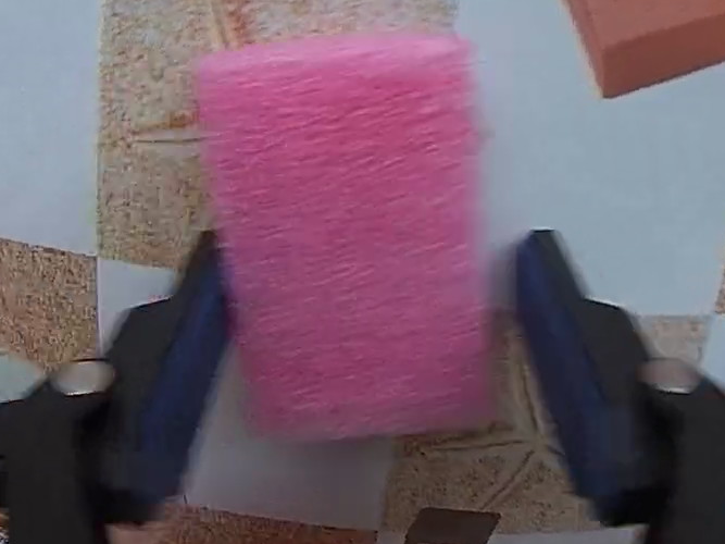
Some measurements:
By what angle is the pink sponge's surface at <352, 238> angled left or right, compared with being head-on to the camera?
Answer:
1 deg left
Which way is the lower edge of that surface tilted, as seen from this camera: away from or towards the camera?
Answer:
away
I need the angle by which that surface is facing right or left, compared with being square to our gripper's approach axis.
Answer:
0 deg
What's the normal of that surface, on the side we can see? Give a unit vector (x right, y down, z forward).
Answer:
[0.00, 0.35, -0.94]
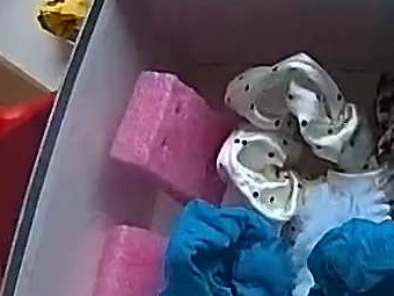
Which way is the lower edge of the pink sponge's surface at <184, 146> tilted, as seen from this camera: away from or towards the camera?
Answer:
away
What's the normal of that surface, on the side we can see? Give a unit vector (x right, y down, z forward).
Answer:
[0.78, 0.11, -0.61]
